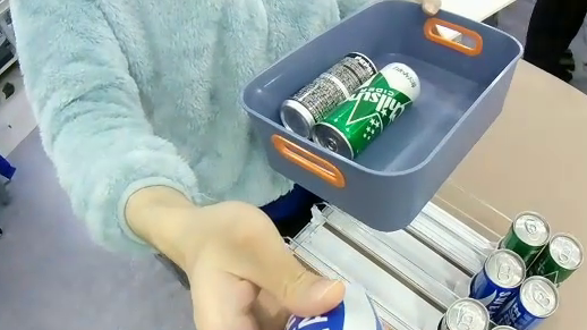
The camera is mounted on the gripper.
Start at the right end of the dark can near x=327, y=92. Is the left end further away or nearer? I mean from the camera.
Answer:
nearer
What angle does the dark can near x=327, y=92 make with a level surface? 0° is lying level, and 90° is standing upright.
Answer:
1 degree
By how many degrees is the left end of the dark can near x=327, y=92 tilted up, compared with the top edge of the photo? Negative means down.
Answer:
-39
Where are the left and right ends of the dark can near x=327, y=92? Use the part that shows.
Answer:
x=286, y=127 and x=370, y=59
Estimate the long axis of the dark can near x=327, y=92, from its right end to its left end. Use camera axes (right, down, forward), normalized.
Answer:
(-0.66, 0.63, -0.41)
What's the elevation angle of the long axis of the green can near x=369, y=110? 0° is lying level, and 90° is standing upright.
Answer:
1 degree
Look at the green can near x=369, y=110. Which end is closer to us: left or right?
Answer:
the left end
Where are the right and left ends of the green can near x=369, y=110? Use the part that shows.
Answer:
x=413, y=70 and x=326, y=152
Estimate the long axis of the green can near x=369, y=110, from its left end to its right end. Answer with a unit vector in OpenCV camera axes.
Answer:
(0.66, -0.65, 0.38)
